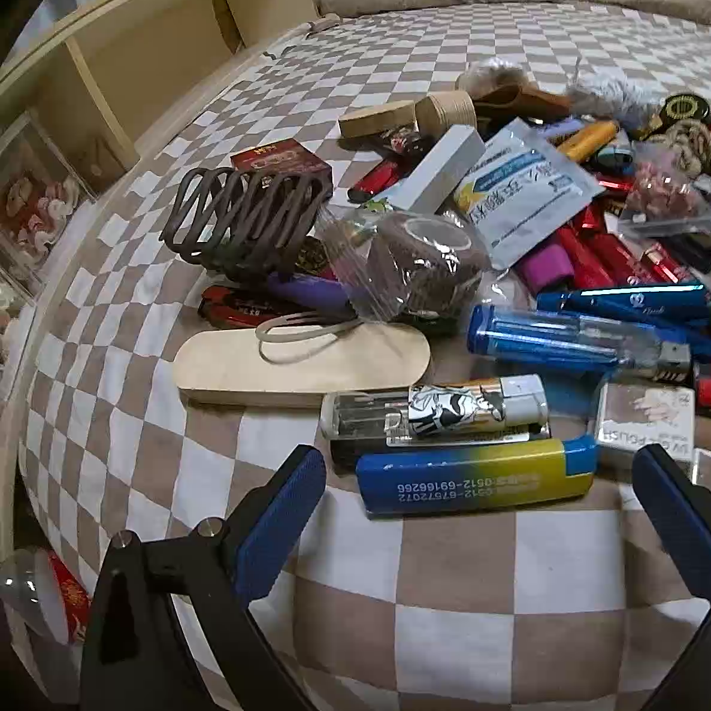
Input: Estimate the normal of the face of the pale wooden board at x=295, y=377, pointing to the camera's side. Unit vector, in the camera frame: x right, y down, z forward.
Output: [-0.32, -0.48, -0.81]
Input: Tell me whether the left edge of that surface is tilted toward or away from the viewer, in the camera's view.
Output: Away from the viewer
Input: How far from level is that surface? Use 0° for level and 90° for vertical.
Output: 0 deg
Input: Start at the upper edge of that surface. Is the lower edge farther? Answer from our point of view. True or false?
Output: False
